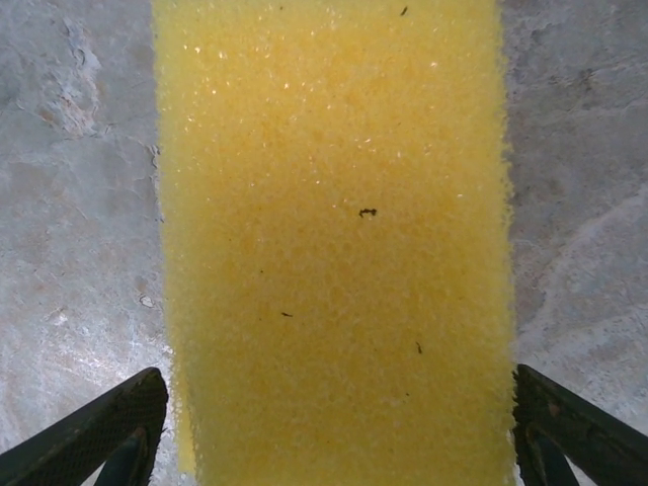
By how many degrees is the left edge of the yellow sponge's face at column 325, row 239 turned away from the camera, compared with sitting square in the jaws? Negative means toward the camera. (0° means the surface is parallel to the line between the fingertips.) 1
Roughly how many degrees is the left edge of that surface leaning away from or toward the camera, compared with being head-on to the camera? away from the camera by 2 degrees
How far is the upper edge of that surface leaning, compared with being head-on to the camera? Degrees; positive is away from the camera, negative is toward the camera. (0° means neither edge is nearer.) -4
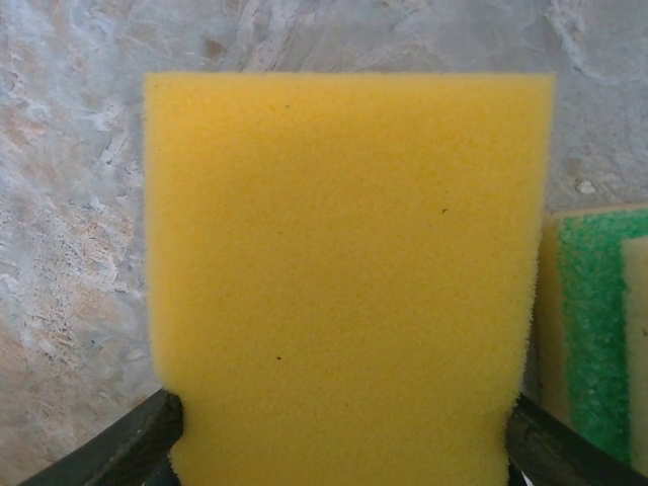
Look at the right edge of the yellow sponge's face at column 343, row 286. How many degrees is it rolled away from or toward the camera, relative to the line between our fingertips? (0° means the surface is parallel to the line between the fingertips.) toward the camera by 3 degrees
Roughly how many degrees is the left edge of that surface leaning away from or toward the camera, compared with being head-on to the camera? away from the camera by 2 degrees
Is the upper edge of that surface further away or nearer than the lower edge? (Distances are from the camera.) nearer
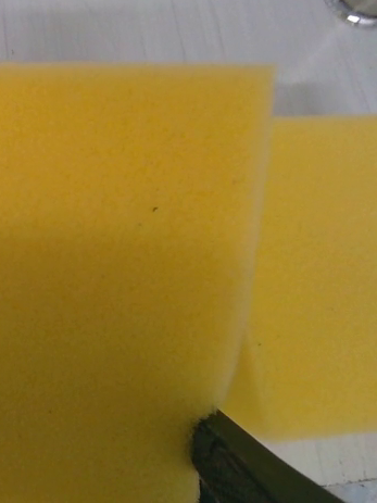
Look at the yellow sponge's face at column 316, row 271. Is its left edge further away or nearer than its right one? nearer
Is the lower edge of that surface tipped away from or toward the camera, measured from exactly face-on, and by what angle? toward the camera by 17 degrees
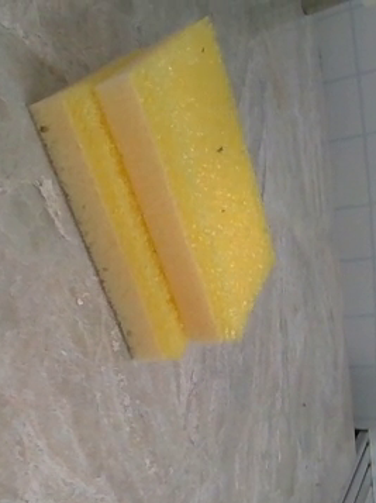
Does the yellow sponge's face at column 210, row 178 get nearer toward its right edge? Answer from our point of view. no
